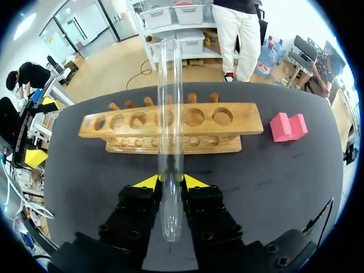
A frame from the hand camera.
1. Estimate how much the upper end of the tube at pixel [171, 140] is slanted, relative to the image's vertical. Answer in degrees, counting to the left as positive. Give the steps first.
Ends: upper [170, 39]; lower [173, 241]
Result: 1
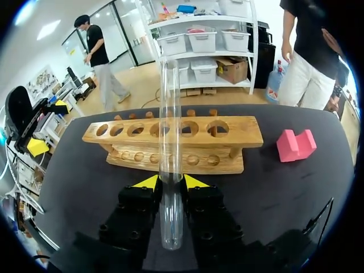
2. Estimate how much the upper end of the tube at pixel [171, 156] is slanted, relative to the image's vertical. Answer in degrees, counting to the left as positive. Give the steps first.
Ends: upper [170, 60]; lower [173, 249]
Result: 1
